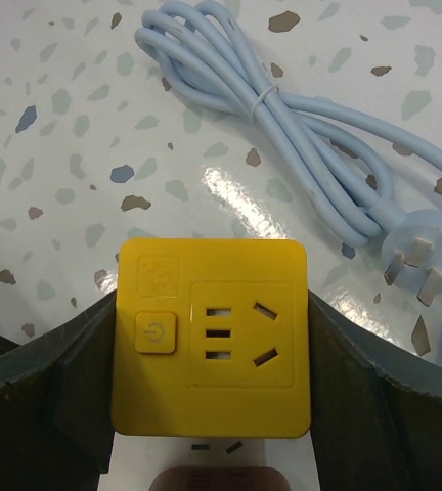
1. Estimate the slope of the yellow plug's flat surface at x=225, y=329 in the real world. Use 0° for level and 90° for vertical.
15°
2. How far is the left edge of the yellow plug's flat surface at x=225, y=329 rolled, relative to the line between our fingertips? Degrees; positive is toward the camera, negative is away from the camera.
0
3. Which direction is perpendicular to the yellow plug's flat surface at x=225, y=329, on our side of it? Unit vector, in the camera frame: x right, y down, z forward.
(0.00, -0.27, -0.96)
